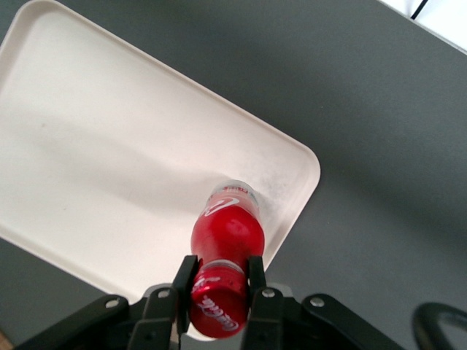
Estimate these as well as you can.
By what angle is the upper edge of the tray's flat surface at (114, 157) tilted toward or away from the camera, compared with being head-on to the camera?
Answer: Toward the camera by 2 degrees
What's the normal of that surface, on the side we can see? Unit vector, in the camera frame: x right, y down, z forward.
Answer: (0.01, 0.10, -1.00)
